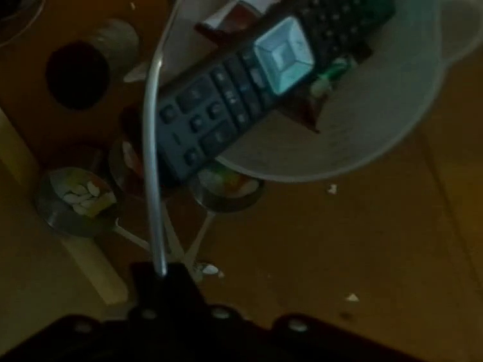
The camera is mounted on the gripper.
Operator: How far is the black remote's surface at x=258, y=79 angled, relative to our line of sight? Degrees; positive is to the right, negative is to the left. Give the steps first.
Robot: Normal (right, down, forward): [0.64, 0.04, -0.77]
Result: 41
